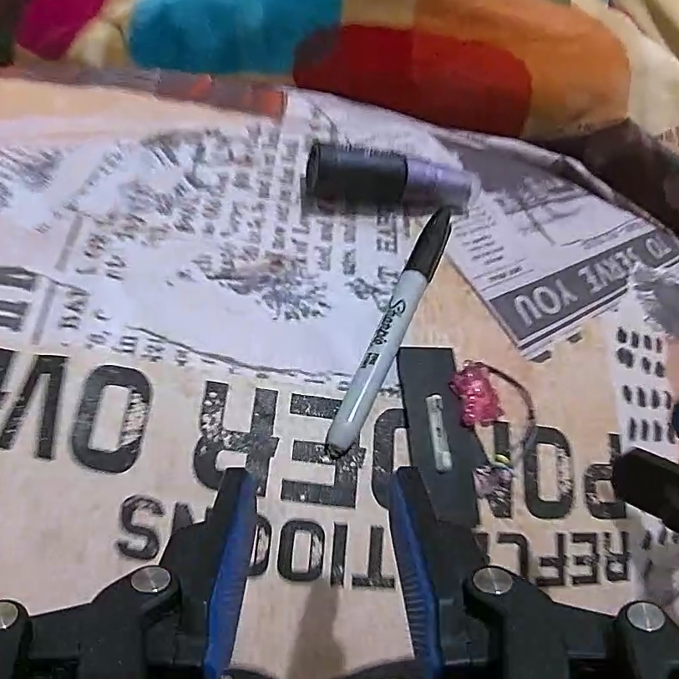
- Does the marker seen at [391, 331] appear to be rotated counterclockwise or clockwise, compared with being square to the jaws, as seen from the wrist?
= Clockwise.
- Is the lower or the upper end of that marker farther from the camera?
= Upper.
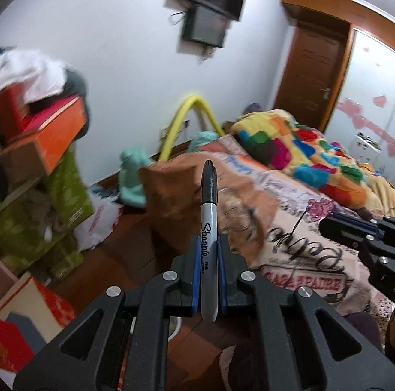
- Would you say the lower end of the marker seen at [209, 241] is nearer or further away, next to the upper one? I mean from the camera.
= Nearer.
